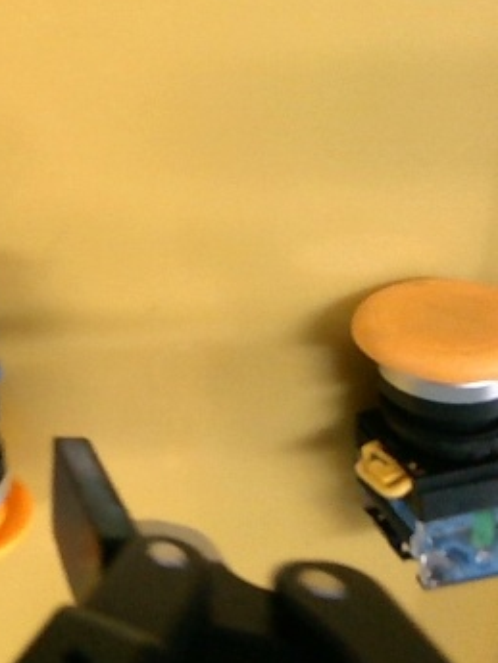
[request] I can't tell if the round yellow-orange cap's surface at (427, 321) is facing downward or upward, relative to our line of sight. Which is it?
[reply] Up.
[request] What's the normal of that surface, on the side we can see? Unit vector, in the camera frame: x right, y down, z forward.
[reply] [-0.05, -0.75, -0.66]
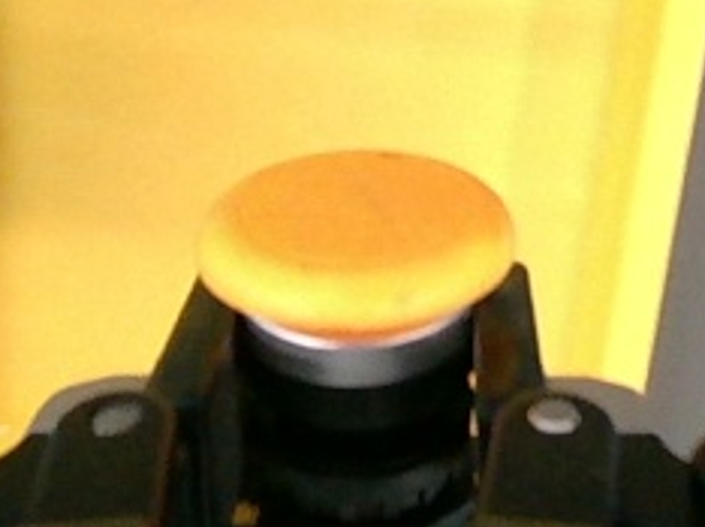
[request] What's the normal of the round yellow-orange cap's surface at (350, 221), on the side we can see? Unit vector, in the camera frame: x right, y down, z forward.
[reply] [-0.07, -0.81, -0.58]
